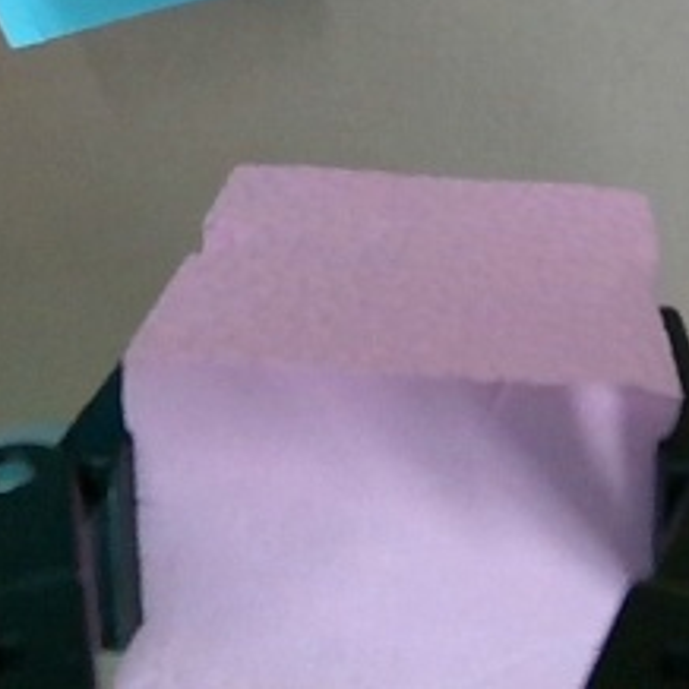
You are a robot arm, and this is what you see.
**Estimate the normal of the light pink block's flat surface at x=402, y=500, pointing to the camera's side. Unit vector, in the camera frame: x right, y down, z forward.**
x=-0.12, y=0.39, z=-0.91

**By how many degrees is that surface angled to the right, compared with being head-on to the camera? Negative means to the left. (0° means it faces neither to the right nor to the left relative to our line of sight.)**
-5

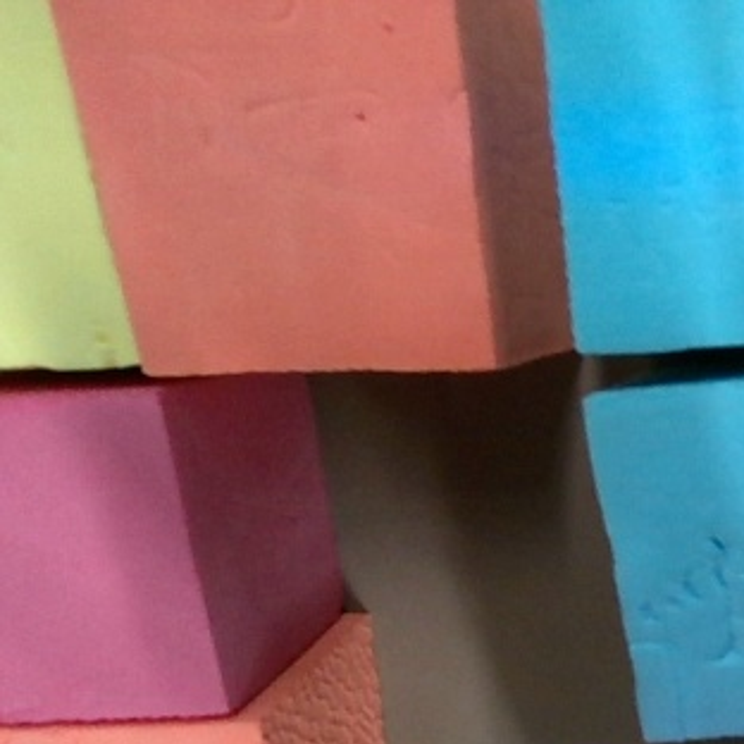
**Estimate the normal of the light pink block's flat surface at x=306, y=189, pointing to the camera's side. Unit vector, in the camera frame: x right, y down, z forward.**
x=-0.42, y=0.12, z=-0.90

